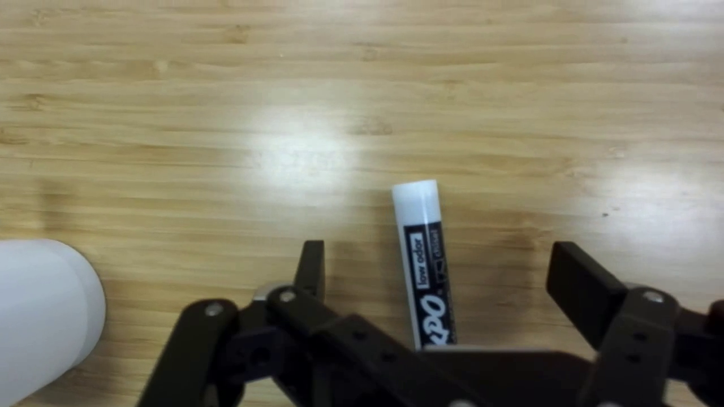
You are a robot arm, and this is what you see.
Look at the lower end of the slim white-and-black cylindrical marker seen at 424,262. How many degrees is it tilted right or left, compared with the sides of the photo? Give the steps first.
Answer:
Ends: lower 435,348; upper 414,182
Result: 7 deg right.
